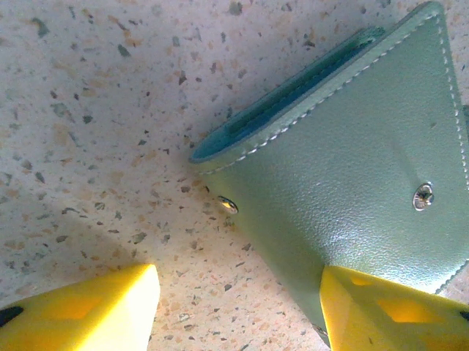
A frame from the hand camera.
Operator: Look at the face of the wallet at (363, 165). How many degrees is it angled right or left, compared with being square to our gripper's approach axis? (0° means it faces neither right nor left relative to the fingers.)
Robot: Right by 20 degrees.
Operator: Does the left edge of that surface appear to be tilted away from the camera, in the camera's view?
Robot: No.
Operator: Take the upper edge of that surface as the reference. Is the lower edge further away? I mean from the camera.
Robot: Yes.
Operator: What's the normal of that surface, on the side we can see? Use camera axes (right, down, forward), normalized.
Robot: x=0.32, y=0.30, z=-0.90
